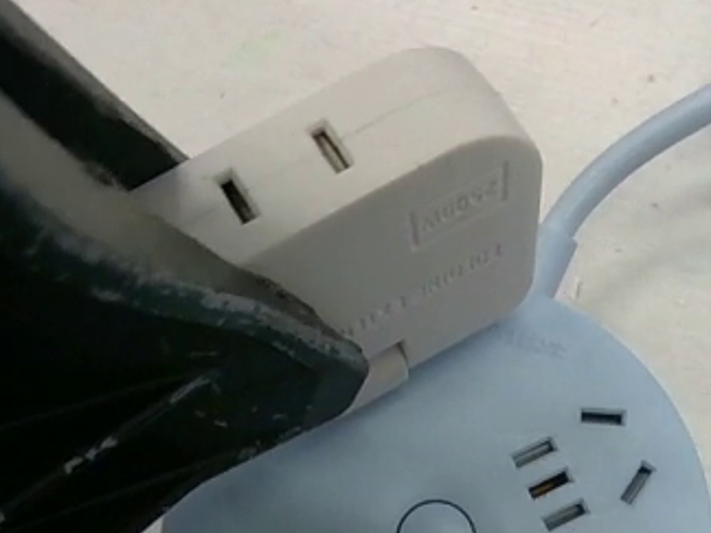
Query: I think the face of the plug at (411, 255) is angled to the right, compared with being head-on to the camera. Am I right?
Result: Yes.
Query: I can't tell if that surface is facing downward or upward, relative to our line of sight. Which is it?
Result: Down.
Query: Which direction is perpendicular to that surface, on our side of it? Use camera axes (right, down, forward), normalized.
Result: (0.48, 0.69, -0.54)
